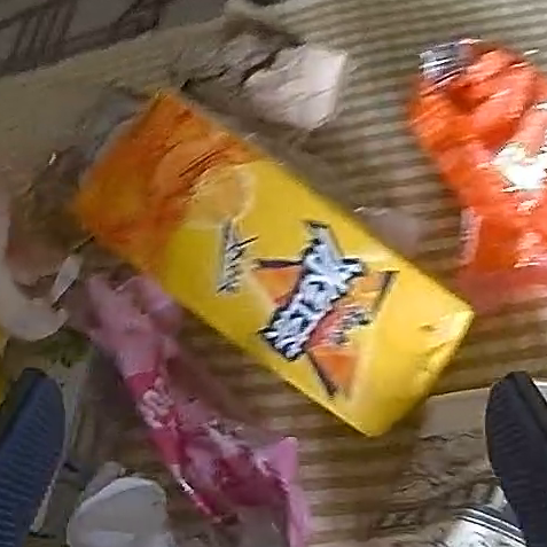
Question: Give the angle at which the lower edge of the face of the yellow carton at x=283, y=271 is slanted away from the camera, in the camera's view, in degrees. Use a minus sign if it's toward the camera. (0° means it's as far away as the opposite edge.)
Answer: 1

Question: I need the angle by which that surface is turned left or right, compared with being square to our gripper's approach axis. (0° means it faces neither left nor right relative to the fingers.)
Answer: 7° left

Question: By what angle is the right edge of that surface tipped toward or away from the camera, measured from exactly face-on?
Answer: 6° toward

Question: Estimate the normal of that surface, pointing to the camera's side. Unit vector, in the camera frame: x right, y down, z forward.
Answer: [-0.11, 0.02, -0.99]

